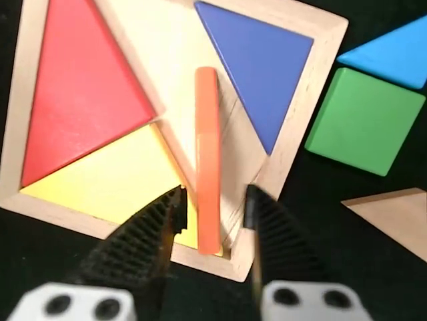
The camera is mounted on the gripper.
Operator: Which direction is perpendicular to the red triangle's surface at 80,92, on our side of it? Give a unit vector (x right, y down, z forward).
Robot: [-0.03, 0.24, -0.97]
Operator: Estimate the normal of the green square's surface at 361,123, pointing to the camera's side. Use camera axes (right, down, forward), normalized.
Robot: [-0.10, 0.24, -0.97]
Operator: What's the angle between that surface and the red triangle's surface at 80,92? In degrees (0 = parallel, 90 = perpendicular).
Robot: 4°
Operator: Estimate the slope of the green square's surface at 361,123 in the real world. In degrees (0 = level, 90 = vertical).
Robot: 4°
